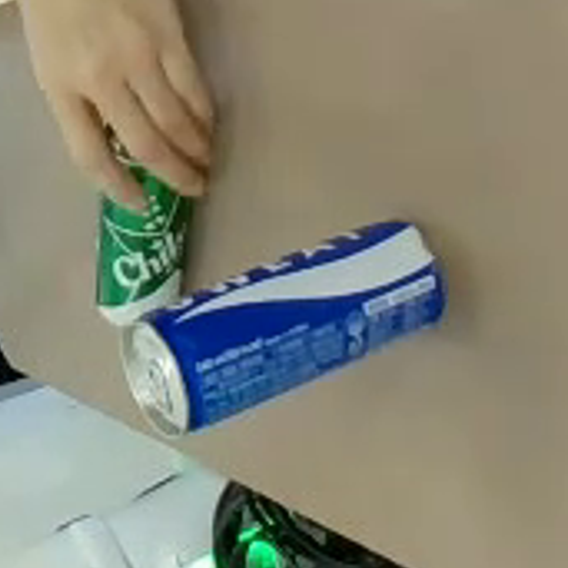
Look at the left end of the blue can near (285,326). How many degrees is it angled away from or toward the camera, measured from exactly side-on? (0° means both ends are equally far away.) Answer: toward the camera by 27°
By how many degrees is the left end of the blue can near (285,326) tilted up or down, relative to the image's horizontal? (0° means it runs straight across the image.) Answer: down by 24°
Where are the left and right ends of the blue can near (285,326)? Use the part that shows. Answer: (135,391) and (434,260)
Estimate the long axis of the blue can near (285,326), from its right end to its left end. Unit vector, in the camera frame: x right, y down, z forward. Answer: x=-0.82, y=0.34, z=-0.46
